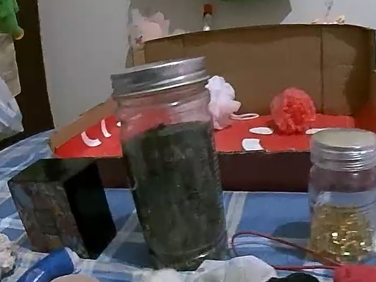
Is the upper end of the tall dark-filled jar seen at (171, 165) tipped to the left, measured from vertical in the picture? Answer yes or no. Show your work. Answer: Ends: upper (156, 62); lower (193, 268)
Result: Yes.
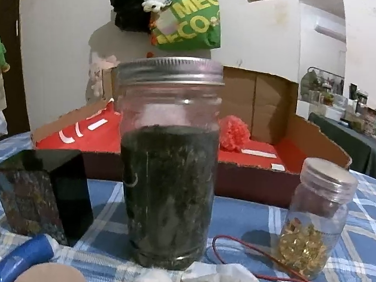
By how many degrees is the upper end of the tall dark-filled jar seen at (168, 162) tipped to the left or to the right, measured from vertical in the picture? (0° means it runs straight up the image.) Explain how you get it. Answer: Ends: upper (165, 57); lower (168, 269)
Result: To the left by 1 degree.
